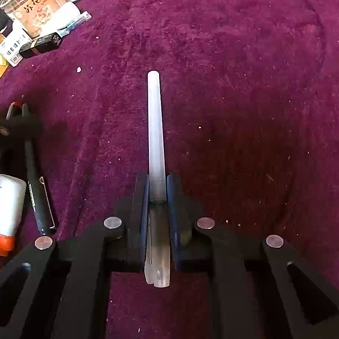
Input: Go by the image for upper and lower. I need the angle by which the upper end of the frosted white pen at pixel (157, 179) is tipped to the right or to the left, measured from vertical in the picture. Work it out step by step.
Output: Ends: upper (153, 71); lower (160, 287)
Result: 2° to the left
